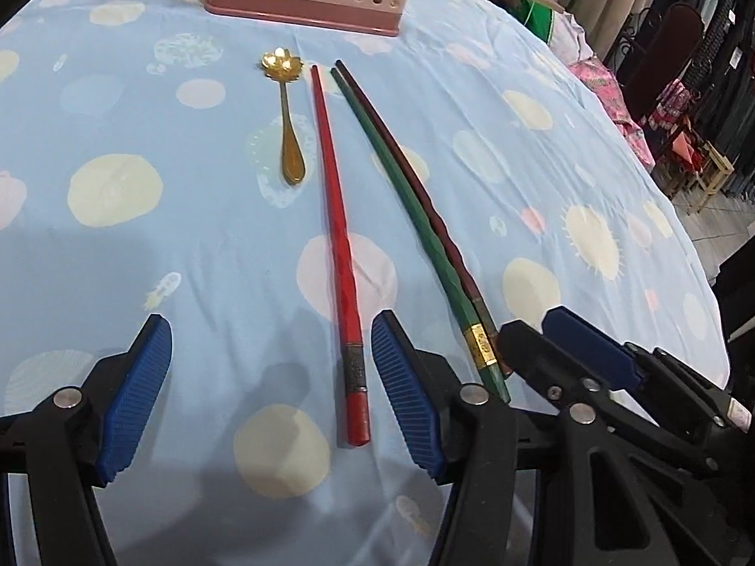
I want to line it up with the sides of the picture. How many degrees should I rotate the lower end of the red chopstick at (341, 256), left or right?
turn it 7 degrees left
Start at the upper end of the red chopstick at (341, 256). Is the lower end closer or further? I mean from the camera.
closer
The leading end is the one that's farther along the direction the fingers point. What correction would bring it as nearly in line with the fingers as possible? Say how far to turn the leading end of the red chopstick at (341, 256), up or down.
turn it 37 degrees down
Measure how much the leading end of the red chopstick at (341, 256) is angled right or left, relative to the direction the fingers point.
0 degrees
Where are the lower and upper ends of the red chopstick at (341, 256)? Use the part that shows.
(358, 446) and (313, 65)
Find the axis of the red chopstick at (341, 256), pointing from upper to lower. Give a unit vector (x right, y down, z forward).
x=0.15, y=0.88, z=-0.45
